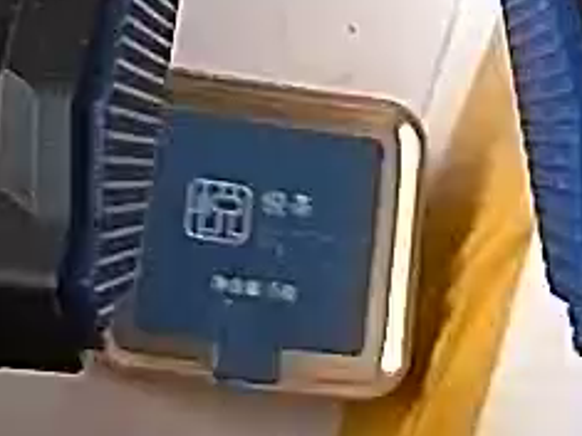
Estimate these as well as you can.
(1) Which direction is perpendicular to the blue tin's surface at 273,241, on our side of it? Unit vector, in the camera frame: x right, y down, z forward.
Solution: (0.27, -0.06, -0.96)
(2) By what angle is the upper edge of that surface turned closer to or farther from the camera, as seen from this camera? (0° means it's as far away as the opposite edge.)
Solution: Farther by 3 degrees.
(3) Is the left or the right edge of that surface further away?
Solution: Right.
